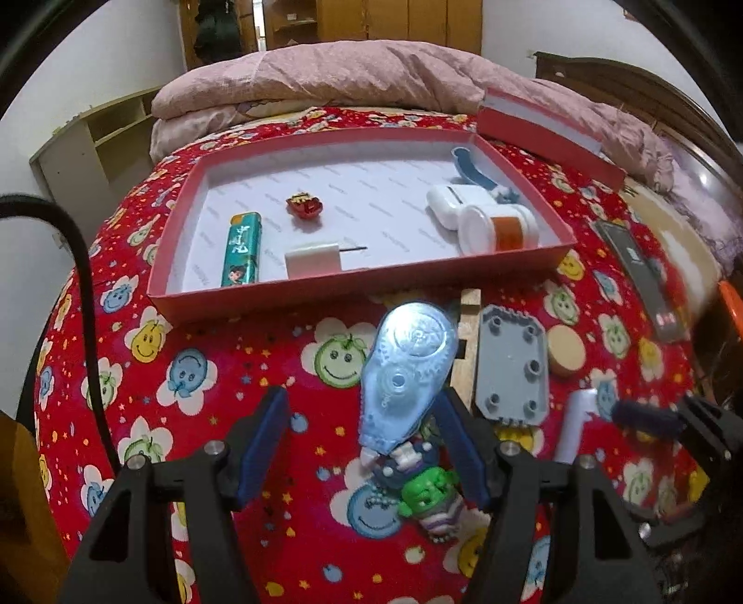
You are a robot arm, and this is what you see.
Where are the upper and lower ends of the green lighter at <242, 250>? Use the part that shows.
<247, 211> and <238, 289>
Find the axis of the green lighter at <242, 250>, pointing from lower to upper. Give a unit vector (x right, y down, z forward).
[-0.20, -0.83, 0.52]
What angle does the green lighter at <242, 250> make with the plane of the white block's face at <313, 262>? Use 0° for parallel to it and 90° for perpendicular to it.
33 deg
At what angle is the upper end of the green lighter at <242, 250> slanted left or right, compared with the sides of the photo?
Right by 7 deg
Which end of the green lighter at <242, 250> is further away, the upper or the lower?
The upper end
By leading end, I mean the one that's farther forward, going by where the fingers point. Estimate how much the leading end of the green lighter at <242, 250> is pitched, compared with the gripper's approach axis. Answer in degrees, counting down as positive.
-45
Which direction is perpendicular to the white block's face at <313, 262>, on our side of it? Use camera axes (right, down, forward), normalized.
[0.16, 0.00, -0.99]
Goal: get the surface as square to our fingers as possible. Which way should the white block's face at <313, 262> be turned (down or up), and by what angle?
Turn it down by 12 deg
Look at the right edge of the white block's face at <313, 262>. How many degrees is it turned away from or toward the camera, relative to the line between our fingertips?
Away from the camera by 6 deg
